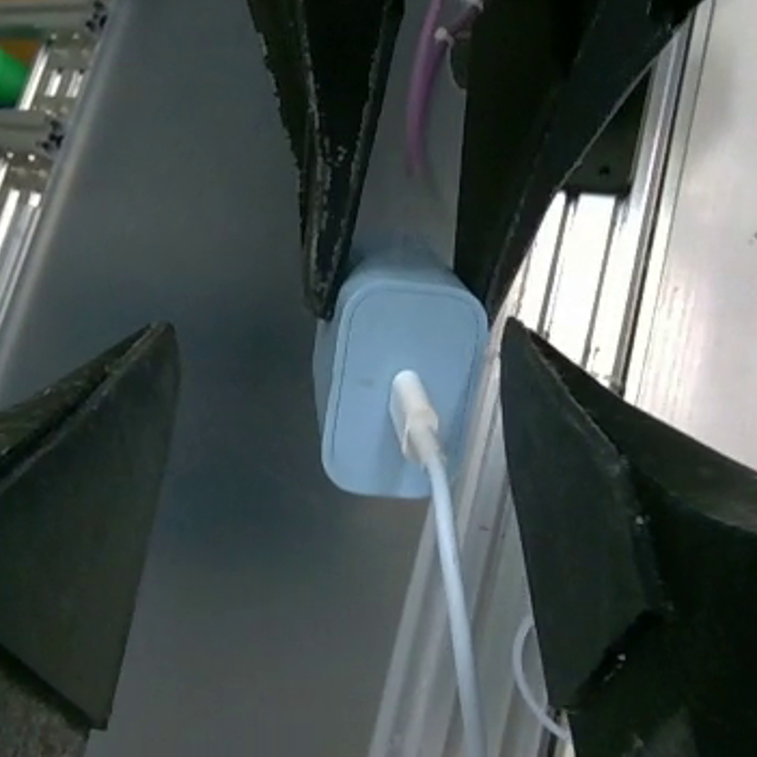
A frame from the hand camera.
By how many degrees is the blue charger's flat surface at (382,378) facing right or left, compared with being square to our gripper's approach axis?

right by 10 degrees

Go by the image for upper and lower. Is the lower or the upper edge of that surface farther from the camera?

the lower edge

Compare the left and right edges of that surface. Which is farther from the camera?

the right edge

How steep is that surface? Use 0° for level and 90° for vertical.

46 degrees

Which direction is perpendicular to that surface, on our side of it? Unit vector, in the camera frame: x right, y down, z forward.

(0.14, 0.34, -0.93)

